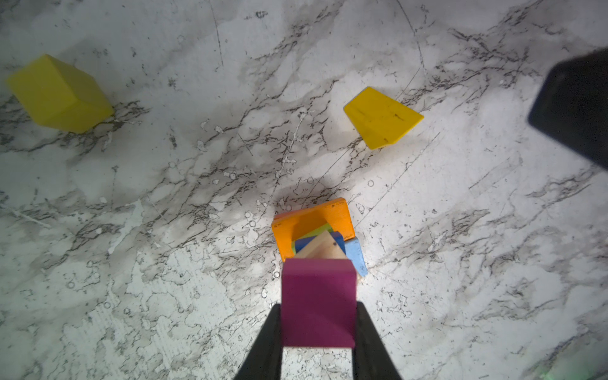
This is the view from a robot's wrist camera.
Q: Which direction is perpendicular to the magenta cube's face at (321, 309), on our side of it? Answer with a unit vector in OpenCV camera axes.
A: x=-0.03, y=0.05, z=-1.00
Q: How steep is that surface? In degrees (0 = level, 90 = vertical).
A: 5 degrees
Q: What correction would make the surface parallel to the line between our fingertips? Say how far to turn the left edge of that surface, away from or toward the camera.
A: 0 degrees
